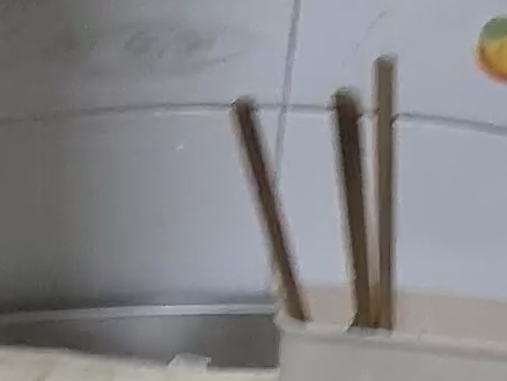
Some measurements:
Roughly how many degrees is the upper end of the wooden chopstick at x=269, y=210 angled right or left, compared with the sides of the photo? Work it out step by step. Ends: upper x=240, y=98; lower x=298, y=323
Result: 15 degrees left
